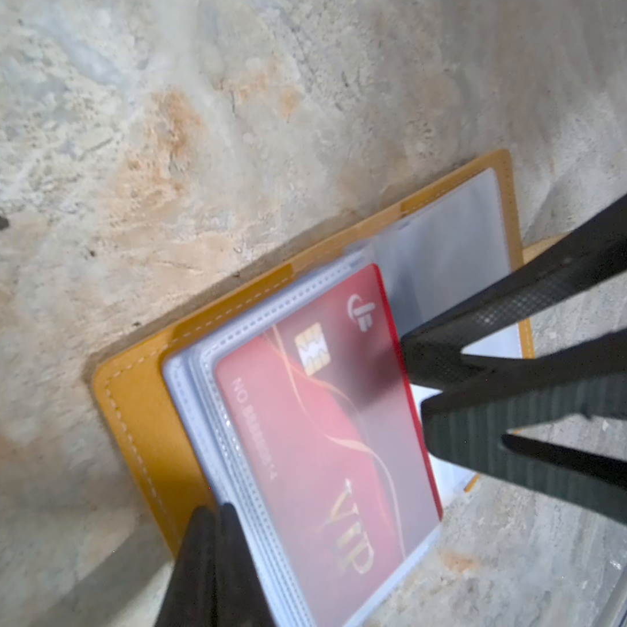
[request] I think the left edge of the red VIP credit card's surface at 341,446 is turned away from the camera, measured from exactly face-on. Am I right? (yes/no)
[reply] No
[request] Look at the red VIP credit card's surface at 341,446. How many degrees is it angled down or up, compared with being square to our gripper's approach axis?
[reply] Up by 24°
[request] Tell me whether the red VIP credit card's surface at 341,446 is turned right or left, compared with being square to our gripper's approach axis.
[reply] Right
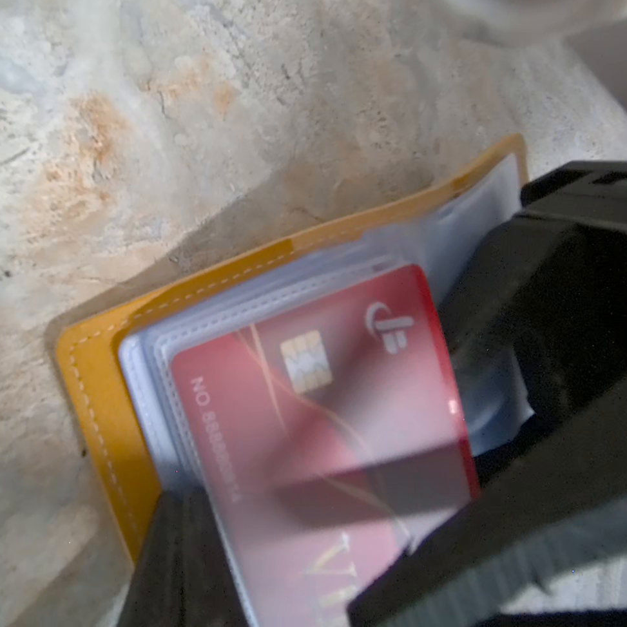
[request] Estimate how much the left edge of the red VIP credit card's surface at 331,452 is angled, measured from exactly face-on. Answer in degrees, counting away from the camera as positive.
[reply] -19
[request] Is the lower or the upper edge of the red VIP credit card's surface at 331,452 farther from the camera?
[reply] Lower
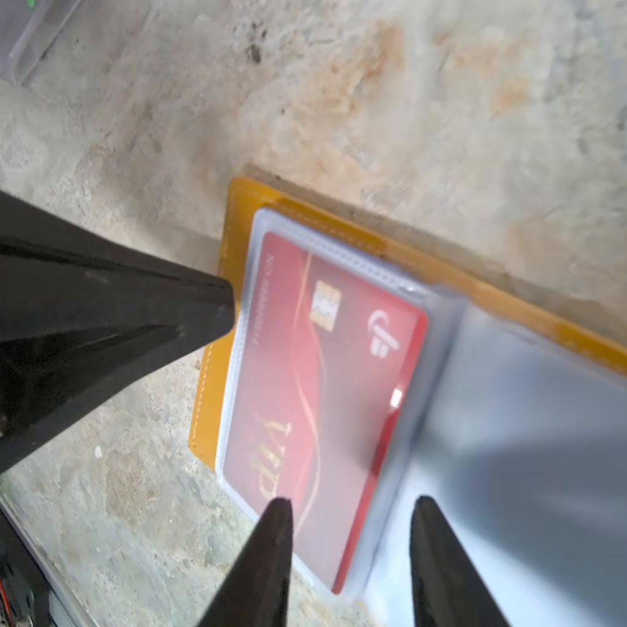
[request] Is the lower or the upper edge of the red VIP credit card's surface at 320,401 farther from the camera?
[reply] Lower
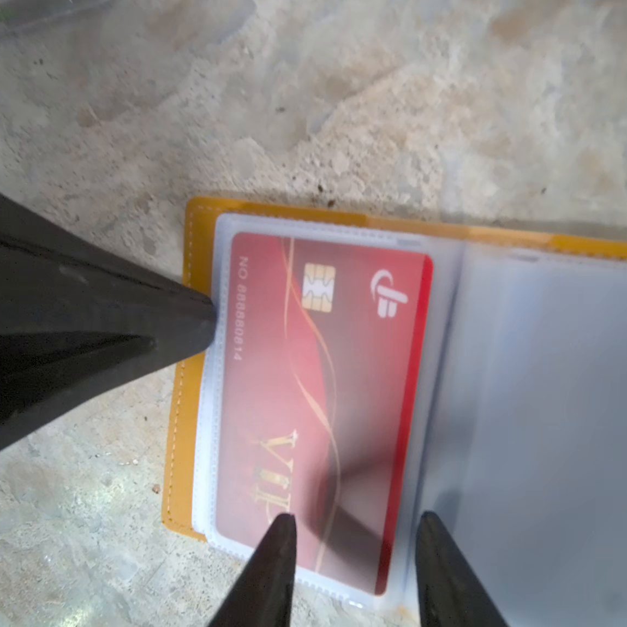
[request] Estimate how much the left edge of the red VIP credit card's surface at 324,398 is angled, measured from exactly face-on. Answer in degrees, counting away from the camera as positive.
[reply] 21
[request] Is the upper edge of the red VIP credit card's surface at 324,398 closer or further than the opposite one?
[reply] Closer
